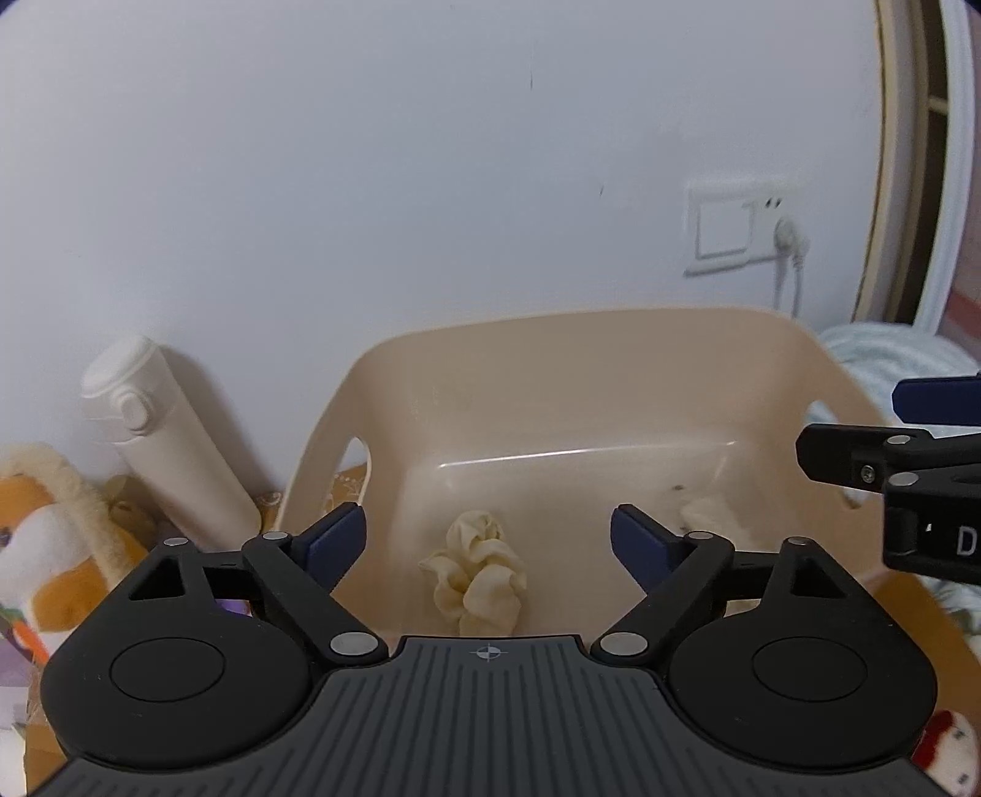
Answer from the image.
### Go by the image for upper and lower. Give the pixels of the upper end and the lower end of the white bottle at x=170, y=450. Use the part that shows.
x=108, y=348 and x=244, y=544

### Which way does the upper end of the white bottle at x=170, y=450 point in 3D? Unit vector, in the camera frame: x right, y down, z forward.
x=-0.14, y=-0.77, z=-0.62

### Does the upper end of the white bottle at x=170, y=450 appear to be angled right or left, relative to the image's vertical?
Left

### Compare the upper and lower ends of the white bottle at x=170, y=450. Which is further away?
The lower end

